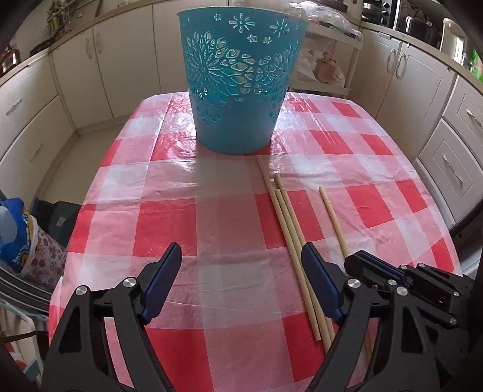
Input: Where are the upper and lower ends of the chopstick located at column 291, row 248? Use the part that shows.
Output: column 257, row 156 and column 318, row 340
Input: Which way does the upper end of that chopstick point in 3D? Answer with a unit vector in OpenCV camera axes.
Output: [-0.19, -0.78, 0.59]
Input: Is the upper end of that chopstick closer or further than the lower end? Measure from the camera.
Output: further
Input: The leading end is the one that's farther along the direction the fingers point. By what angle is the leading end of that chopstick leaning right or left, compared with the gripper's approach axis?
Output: left by 14 deg
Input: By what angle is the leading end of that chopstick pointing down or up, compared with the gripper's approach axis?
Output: up by 37 deg
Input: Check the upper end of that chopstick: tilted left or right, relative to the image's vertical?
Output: left
